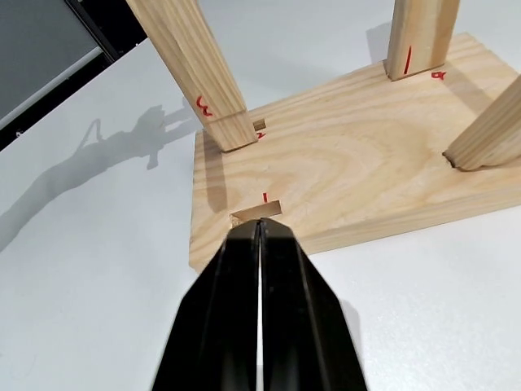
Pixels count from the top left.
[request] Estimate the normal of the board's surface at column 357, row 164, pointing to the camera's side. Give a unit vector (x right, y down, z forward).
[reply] x=-0.33, y=-0.55, z=-0.77
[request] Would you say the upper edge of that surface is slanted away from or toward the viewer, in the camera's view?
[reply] Away from the viewer
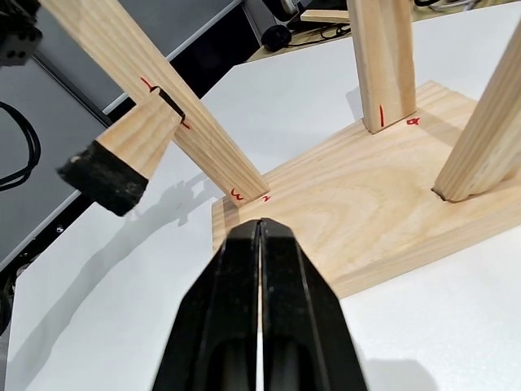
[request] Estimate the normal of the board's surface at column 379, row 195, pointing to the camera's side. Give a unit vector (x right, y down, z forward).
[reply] x=-0.49, y=-0.63, z=-0.60
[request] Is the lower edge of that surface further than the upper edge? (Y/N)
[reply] N
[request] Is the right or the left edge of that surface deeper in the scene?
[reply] The left edge
